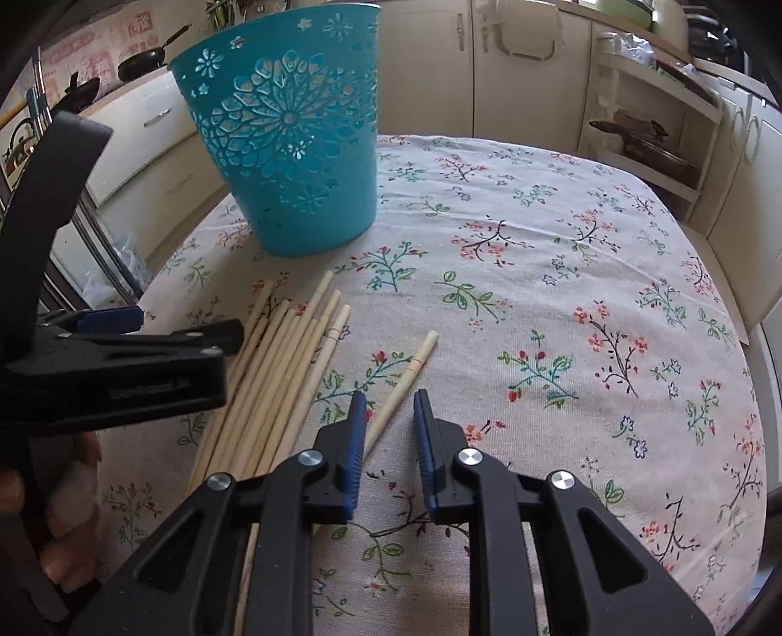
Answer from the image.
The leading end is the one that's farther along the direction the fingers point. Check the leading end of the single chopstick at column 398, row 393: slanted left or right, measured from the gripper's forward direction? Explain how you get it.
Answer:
Ends: upper column 436, row 331; lower column 359, row 454
Axis, lower to upper (right, down, forward): x=0.51, y=-0.70, z=0.50
Fingers: x=0.00, y=-0.22, z=0.97
Result: Right
